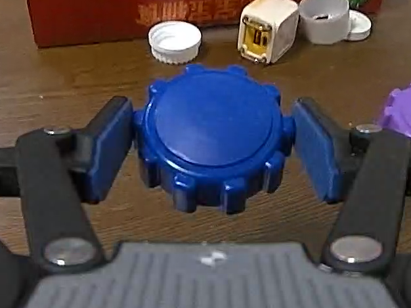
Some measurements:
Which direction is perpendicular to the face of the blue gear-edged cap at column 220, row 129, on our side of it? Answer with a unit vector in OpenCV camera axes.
x=0.03, y=-0.54, z=-0.84
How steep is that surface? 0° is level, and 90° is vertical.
11°
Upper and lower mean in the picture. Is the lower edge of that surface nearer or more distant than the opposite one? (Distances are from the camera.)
nearer
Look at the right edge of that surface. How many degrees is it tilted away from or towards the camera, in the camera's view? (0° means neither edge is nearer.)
3° away from the camera
